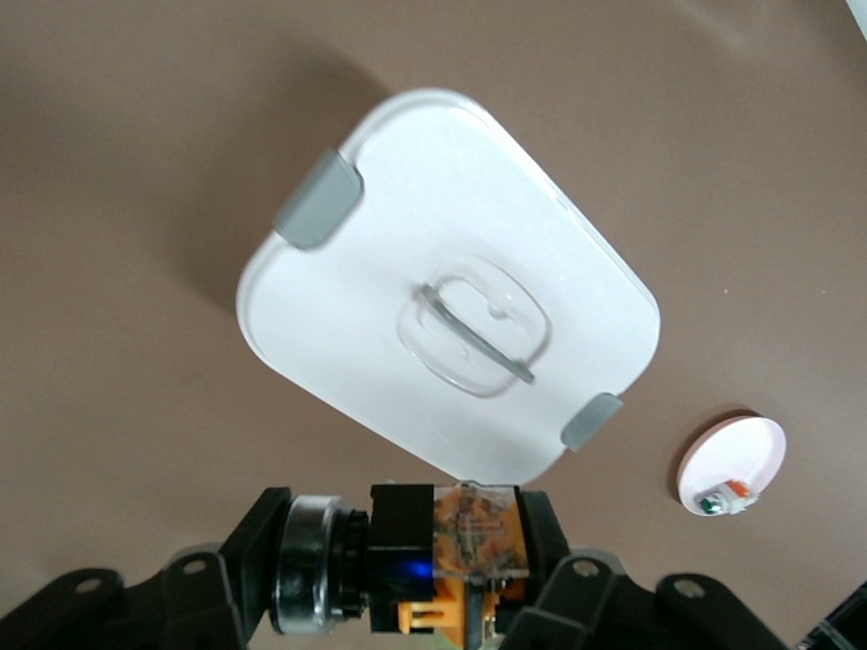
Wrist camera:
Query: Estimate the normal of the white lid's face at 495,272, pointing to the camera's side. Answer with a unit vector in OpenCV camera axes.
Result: x=0.25, y=0.41, z=-0.87
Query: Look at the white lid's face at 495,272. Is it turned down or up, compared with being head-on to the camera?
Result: down
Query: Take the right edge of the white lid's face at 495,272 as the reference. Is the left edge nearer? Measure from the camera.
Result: yes
